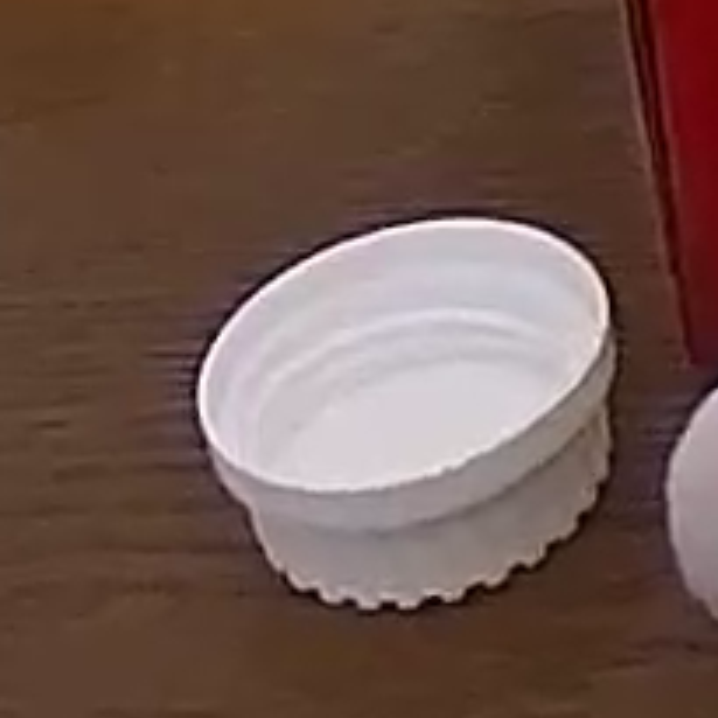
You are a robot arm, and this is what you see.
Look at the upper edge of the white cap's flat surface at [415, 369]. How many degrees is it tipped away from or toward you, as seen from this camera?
away from me by 54 deg
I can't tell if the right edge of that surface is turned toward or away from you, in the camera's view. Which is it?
toward me
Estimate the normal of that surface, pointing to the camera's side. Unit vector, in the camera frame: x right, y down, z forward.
(-0.24, -0.79, -0.56)
